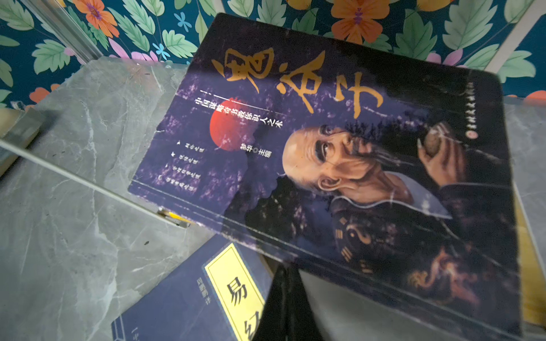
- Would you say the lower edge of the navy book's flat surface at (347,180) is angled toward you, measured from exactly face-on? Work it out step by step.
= Normal (right, down, forward): (-0.16, -0.35, -0.93)
Result: yep
